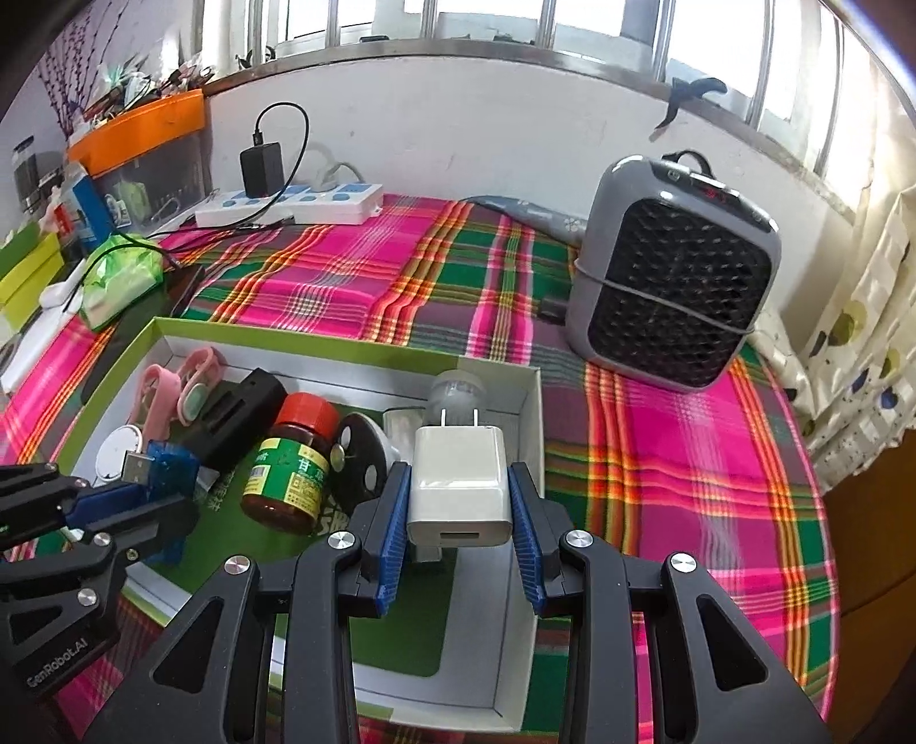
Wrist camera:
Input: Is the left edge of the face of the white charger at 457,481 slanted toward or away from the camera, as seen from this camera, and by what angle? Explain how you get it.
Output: Normal (right, down, forward): [0.00, -0.71, -0.71]
Result: 0°
